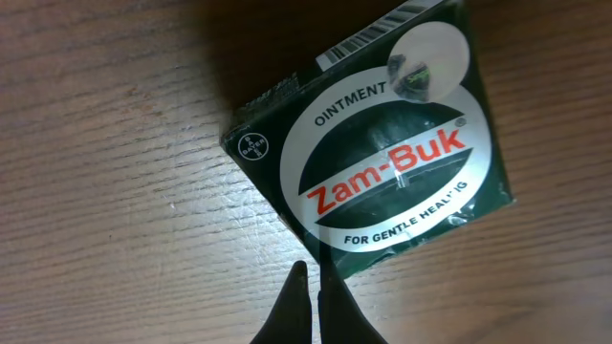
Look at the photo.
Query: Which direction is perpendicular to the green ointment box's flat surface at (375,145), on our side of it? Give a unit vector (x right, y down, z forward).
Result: x=0.01, y=0.37, z=-0.93
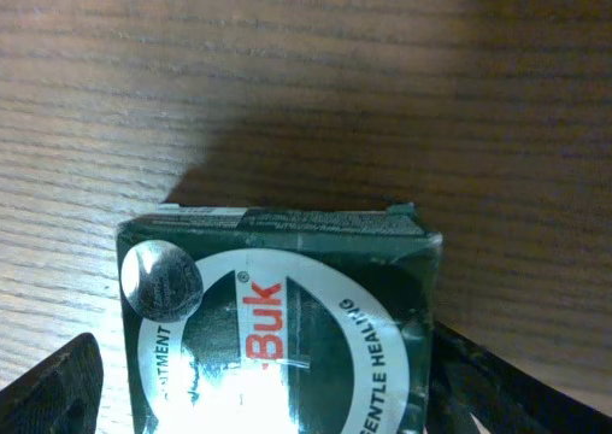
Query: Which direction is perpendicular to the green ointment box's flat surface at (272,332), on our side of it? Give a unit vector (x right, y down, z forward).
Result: x=-0.01, y=0.21, z=-0.98
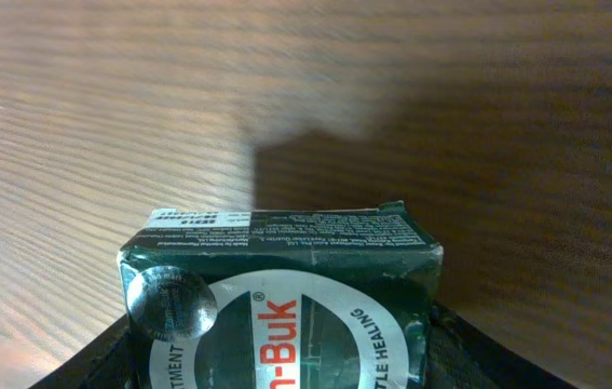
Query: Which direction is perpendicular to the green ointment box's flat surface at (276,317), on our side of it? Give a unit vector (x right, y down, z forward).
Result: x=0.08, y=0.25, z=-0.96
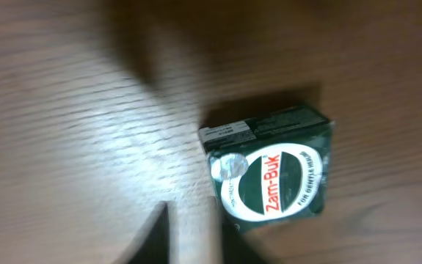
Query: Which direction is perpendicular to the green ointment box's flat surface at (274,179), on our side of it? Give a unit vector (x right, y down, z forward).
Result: x=0.24, y=0.48, z=-0.84
